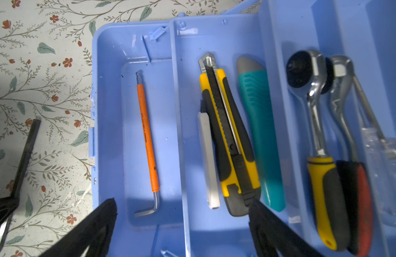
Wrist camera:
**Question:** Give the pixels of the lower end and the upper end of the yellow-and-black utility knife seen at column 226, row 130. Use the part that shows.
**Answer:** column 249, row 215 and column 206, row 53

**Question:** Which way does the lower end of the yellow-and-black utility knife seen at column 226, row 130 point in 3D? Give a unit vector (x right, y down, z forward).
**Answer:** (0.25, 0.96, -0.12)

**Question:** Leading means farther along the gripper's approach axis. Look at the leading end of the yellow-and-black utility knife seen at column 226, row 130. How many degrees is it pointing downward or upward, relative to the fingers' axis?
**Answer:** 54° upward

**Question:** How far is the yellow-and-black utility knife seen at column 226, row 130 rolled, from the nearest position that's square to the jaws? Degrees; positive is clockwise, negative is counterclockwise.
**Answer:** -16

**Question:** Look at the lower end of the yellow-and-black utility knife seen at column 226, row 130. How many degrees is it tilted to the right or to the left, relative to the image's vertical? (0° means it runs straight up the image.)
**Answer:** 15° to the right

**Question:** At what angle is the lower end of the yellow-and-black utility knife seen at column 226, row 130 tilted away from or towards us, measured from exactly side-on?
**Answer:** 4° towards us

